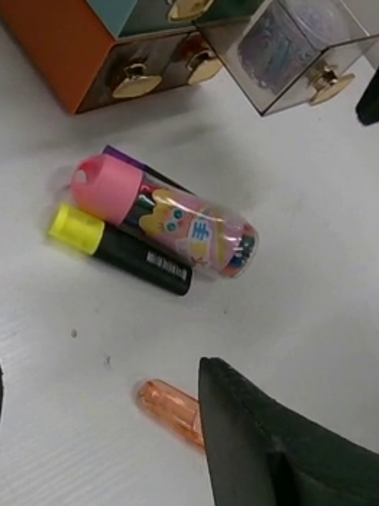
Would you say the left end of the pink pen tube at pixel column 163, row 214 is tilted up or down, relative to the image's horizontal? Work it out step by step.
Ends: left column 75, row 170; right column 251, row 257
Result: Up.
